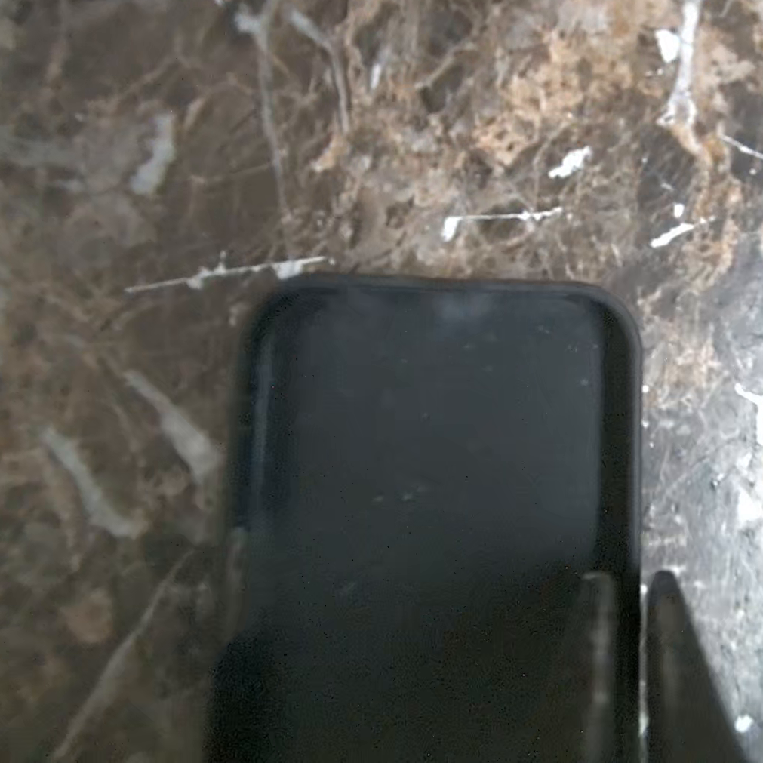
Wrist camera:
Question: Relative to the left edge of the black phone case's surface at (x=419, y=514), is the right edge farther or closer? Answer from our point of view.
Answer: closer

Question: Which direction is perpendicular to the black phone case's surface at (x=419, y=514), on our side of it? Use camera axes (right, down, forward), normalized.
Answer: (-0.30, 0.03, -0.95)

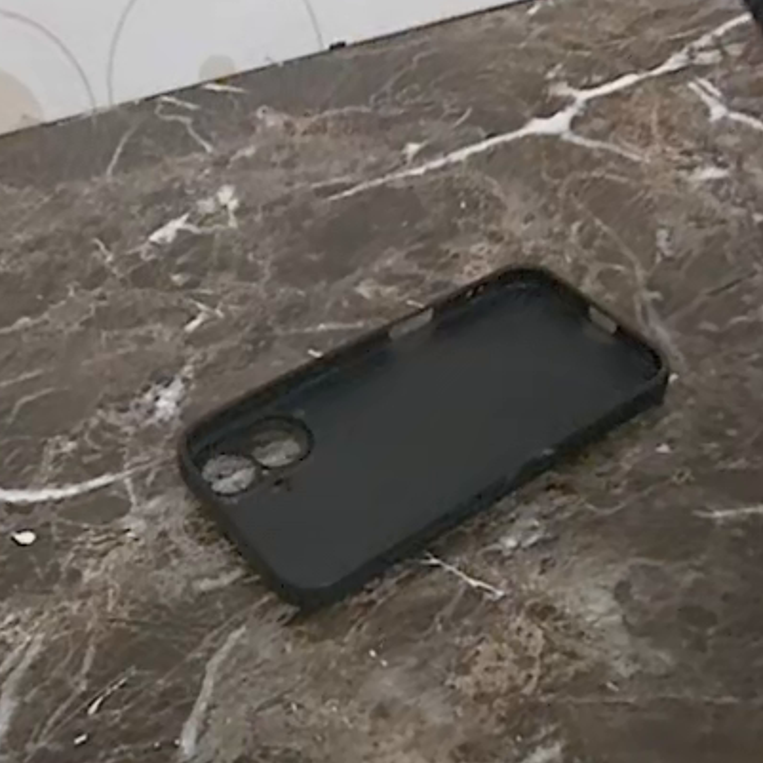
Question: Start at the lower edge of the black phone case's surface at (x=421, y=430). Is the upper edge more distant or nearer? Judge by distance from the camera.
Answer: more distant

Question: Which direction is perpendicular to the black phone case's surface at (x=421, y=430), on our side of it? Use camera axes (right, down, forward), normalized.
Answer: (0.00, -0.76, -0.65)

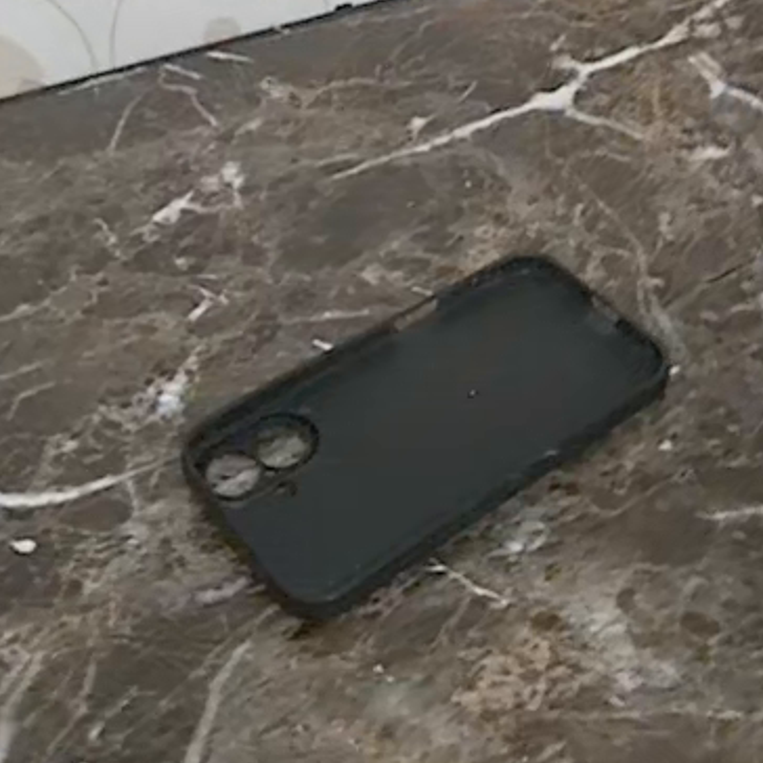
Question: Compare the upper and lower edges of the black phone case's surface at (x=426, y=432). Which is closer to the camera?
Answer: lower

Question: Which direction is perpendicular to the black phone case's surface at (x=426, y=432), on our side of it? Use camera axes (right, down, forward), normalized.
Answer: (-0.02, -0.71, -0.70)

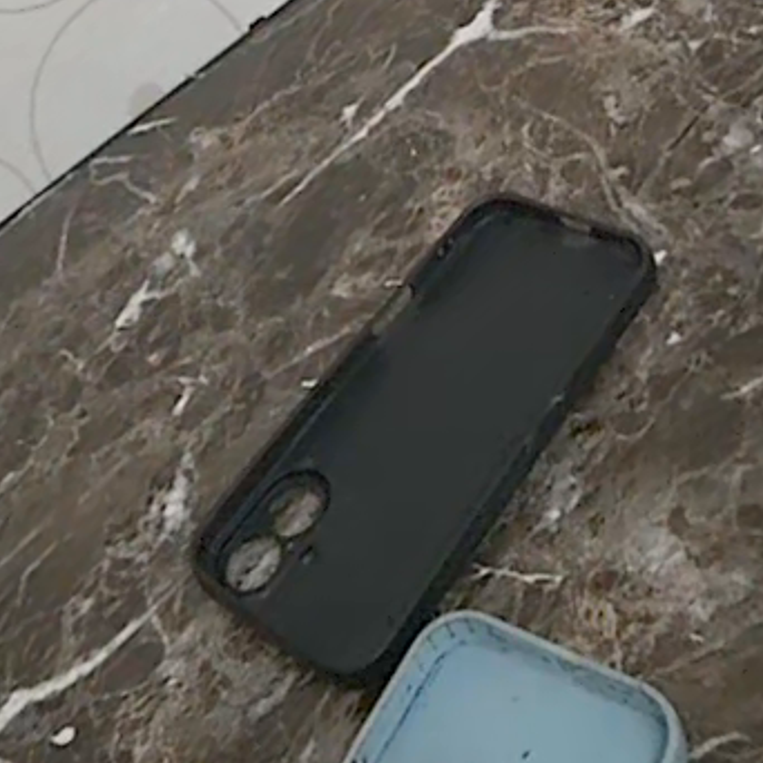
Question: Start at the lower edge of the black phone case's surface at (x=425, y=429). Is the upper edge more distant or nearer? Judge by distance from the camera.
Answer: more distant

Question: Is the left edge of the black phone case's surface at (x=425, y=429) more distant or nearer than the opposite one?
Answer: more distant

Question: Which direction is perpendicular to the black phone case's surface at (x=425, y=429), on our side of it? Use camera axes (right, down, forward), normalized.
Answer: (-0.37, -0.63, -0.69)

